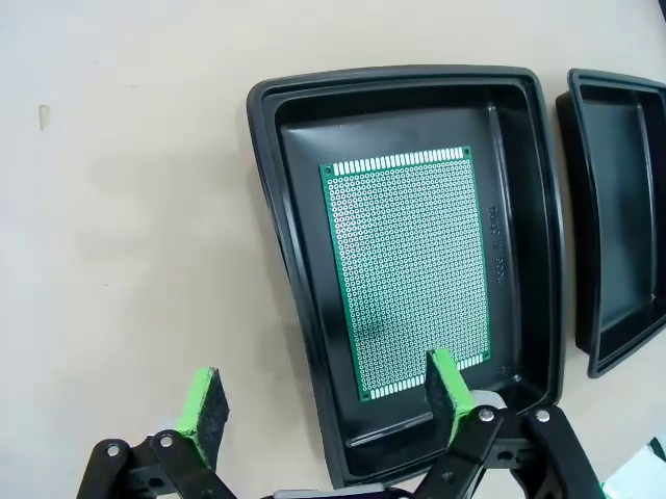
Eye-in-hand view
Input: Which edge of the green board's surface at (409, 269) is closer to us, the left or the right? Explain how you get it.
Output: Normal (right, down, forward): (0.22, 0.11, -0.97)
Result: Left.
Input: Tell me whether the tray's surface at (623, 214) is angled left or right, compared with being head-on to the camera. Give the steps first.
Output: Normal (right, down, forward): (0.20, 0.11, -0.97)
Result: Right.
